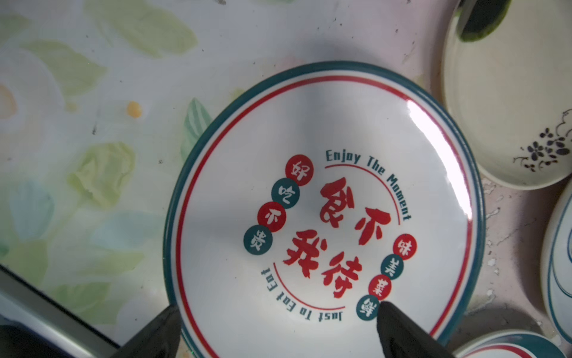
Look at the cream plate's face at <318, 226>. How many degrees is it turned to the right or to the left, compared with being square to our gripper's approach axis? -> 8 deg right
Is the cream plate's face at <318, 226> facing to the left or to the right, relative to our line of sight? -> right
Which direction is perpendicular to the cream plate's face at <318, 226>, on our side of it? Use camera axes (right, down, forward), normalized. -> [0.18, 0.05, -0.98]
